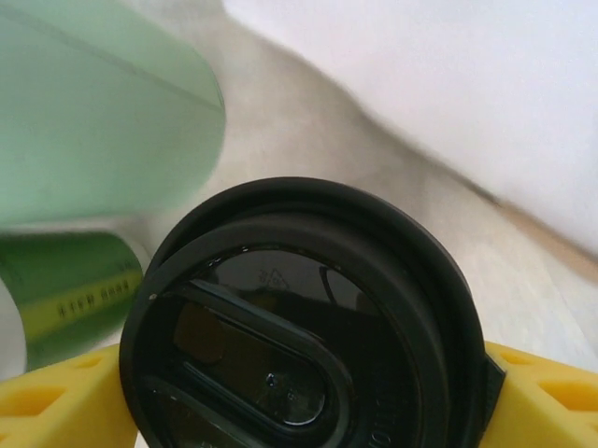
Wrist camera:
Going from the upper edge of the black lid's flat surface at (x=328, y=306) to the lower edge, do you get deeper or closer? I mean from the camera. Deeper
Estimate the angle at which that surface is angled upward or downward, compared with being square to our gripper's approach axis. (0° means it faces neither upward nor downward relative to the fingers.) 20° up
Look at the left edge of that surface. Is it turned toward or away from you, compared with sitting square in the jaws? Away
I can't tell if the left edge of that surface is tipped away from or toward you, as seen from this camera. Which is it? Away
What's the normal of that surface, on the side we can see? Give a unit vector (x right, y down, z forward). x=-0.31, y=0.10, z=-0.94
